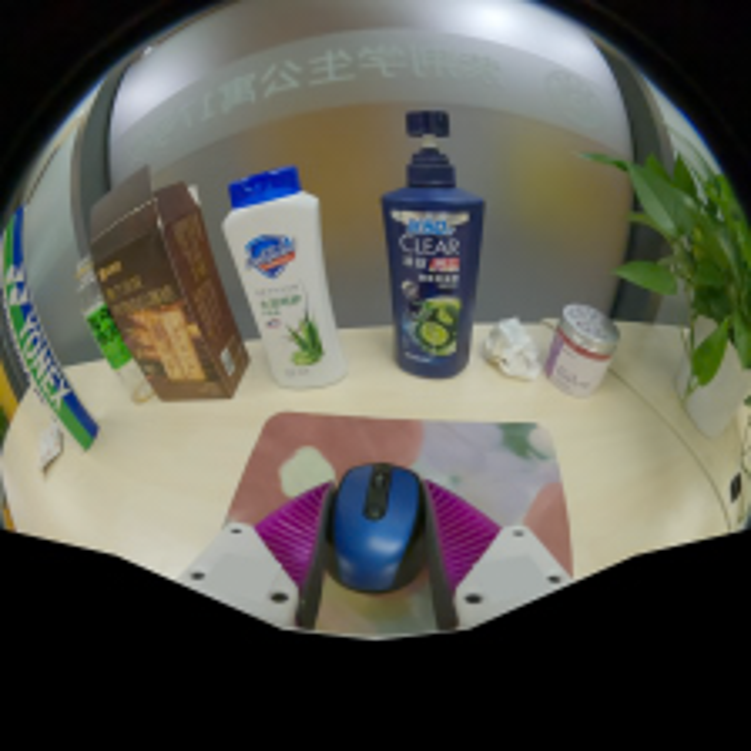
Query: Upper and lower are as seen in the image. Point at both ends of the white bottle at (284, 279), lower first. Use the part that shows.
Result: (313, 388) and (264, 173)
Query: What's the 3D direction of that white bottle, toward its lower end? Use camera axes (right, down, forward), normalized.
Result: (0.08, 0.75, 0.65)
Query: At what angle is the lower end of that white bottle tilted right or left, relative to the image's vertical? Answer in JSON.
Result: {"direction": "right", "degrees": 13}
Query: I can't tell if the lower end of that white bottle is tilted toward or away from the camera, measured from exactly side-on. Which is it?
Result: Away.
